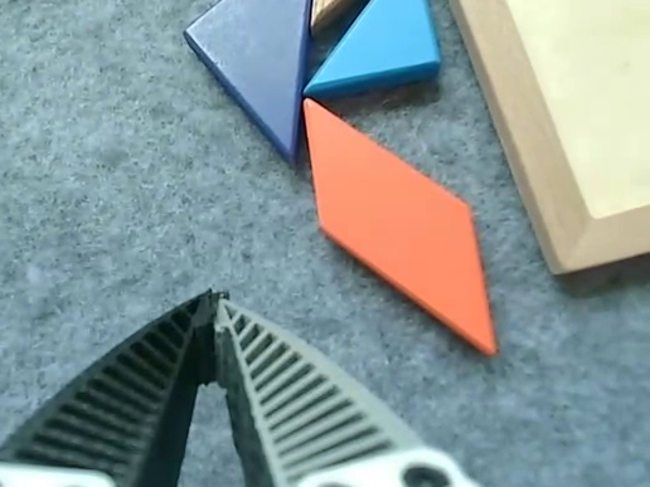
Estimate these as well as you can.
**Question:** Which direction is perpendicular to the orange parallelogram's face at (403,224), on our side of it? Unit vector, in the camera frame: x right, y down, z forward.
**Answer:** (-0.08, -0.11, -0.99)

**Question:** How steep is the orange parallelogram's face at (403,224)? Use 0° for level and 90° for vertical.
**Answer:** 0°

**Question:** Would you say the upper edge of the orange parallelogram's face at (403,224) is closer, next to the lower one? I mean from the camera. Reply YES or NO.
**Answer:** NO

